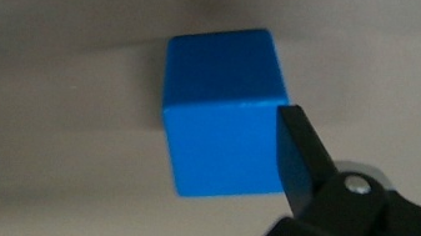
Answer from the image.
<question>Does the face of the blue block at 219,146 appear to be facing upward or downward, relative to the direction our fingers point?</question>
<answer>downward</answer>
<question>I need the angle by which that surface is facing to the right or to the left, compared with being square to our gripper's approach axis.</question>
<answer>to the left by 5 degrees</answer>
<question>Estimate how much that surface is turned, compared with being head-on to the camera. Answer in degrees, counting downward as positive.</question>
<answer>43</answer>
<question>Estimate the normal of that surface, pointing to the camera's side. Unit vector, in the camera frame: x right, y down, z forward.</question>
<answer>x=0.00, y=0.64, z=-0.77</answer>
